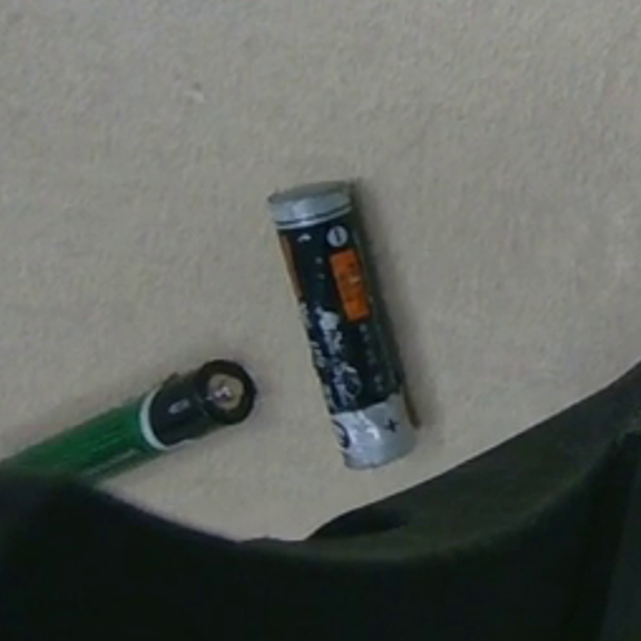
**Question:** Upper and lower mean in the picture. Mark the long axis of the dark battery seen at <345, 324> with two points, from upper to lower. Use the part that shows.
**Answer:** <305, 185> and <386, 463>

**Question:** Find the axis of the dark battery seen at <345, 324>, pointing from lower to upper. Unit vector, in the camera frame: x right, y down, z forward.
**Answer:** x=-0.27, y=-0.93, z=-0.26

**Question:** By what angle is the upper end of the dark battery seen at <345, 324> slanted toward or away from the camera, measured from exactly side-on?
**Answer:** 16° toward the camera

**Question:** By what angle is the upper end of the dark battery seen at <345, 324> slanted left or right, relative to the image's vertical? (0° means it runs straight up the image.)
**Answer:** 16° left

